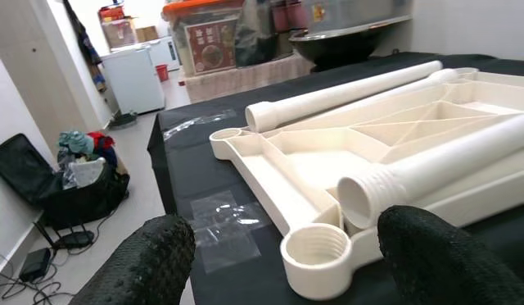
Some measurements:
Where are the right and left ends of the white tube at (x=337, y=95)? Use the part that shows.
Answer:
(x=441, y=65) and (x=247, y=121)
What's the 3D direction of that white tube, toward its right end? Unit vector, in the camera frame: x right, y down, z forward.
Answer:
x=0.90, y=-0.29, z=0.32
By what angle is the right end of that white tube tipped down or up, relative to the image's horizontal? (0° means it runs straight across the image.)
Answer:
16 deg up
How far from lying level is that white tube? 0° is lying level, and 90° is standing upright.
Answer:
1 deg
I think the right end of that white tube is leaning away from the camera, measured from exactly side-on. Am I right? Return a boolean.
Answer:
True
